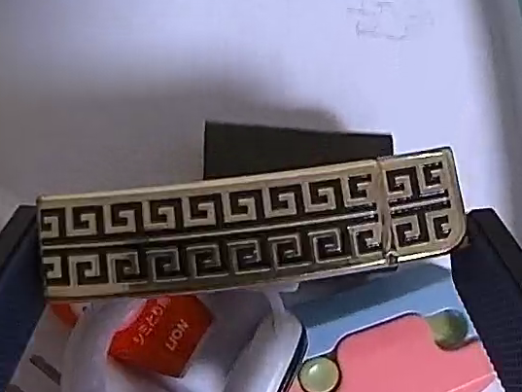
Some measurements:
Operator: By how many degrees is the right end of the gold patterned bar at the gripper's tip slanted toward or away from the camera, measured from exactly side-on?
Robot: 2° away from the camera
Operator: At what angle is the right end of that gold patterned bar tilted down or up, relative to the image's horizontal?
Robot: 7° up
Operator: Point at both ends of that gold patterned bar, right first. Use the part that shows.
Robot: [462, 199] and [41, 251]
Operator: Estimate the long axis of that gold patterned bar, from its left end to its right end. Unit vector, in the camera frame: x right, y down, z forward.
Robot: (0.99, -0.12, 0.05)
